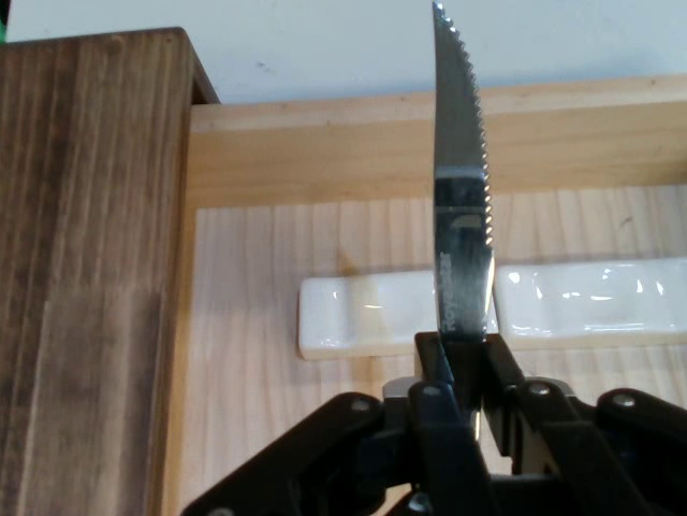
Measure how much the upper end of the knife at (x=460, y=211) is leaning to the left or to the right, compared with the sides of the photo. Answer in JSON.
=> {"direction": "left", "degrees": 2}
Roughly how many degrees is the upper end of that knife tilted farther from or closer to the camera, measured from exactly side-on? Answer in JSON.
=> {"direction": "none", "degrees": 0}
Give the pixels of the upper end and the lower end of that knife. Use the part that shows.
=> (x=454, y=0) and (x=467, y=412)
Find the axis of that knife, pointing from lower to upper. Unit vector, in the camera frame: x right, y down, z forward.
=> x=-0.04, y=-1.00, z=-0.06
